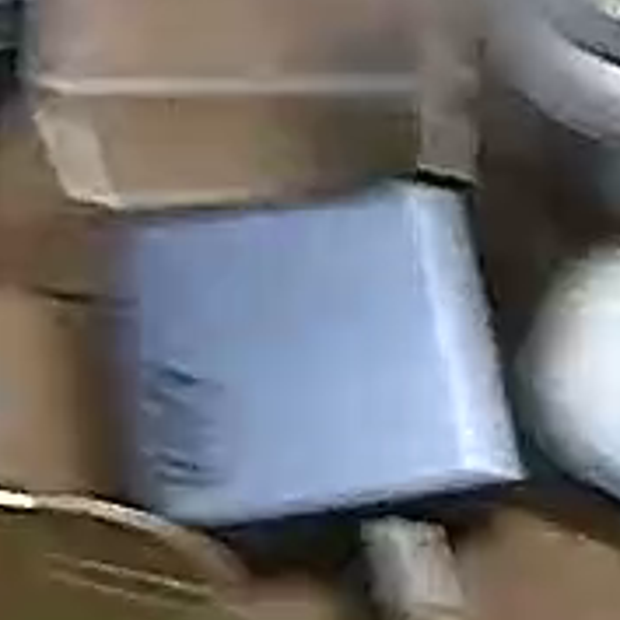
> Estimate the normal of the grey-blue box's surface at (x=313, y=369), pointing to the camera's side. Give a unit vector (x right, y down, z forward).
[0.01, -0.32, -0.95]
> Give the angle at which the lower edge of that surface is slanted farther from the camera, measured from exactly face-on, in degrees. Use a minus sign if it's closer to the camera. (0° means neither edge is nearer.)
-17
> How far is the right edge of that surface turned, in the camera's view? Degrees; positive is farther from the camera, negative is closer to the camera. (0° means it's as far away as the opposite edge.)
0
